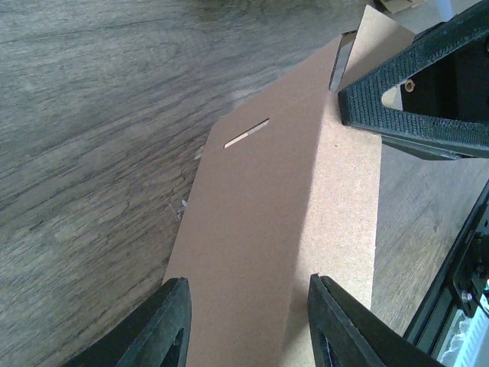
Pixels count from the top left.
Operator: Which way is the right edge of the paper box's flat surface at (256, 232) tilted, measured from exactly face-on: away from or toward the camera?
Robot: Toward the camera.
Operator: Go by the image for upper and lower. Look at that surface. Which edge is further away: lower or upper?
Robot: The upper edge.
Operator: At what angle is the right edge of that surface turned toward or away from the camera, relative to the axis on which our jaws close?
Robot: 53° toward the camera.
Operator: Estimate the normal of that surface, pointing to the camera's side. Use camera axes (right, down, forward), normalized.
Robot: (-0.81, -0.39, -0.44)
